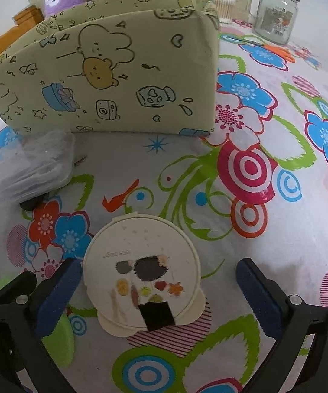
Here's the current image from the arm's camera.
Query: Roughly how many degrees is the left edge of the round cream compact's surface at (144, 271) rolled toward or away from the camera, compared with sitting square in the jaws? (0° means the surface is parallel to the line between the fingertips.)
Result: 4 degrees away
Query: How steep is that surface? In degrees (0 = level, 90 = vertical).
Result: 2 degrees
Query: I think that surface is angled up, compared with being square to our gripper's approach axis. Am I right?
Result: yep
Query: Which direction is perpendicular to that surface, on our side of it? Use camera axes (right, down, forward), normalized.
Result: (-0.03, -0.35, -0.94)
